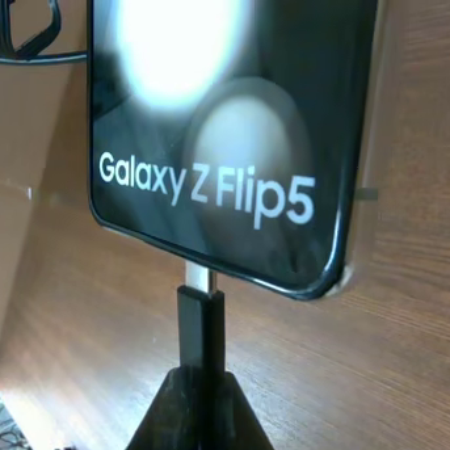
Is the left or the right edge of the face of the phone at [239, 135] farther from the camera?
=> the left edge
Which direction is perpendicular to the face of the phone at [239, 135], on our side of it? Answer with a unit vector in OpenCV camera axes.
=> (-0.62, 0.07, -0.78)
